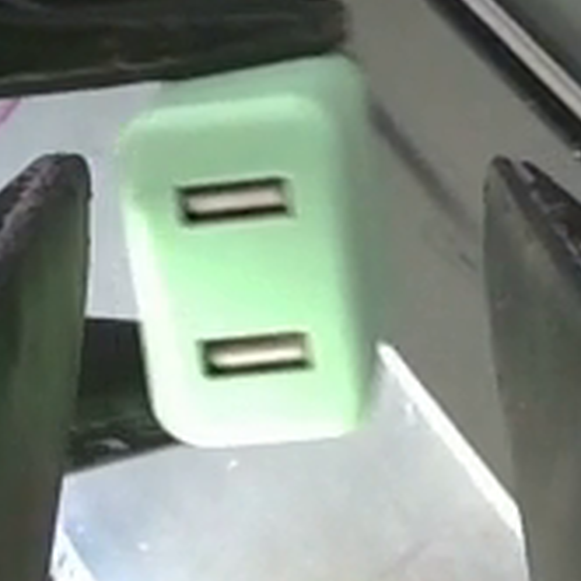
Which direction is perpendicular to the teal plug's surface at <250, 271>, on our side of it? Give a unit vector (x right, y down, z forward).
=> x=-0.16, y=0.28, z=-0.95
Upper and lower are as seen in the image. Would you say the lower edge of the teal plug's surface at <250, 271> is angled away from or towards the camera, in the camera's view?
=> away
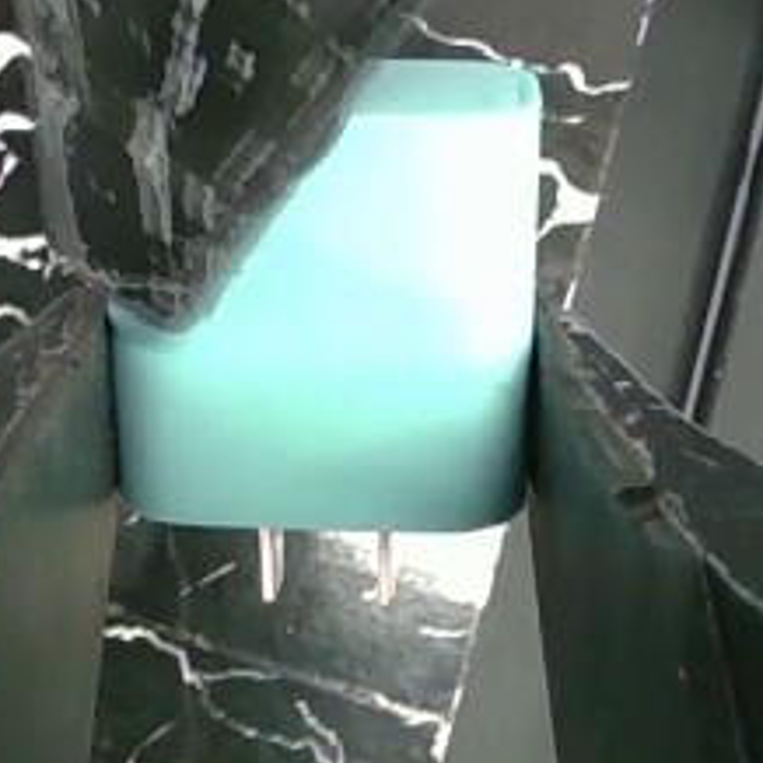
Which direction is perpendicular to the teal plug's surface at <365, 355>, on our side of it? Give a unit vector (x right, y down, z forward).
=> x=0.00, y=0.40, z=-0.92
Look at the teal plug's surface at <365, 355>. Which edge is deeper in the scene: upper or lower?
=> lower
